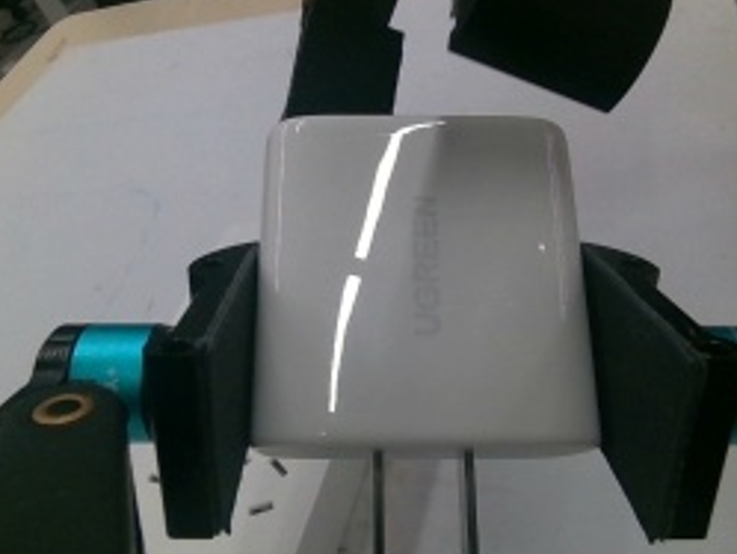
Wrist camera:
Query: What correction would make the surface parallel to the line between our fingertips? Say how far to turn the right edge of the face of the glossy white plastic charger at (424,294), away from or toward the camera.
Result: 0 degrees
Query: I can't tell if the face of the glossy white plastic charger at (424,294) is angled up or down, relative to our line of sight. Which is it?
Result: Up
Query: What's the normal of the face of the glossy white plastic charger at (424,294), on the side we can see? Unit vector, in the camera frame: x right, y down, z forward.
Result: (0.01, -0.33, -0.94)
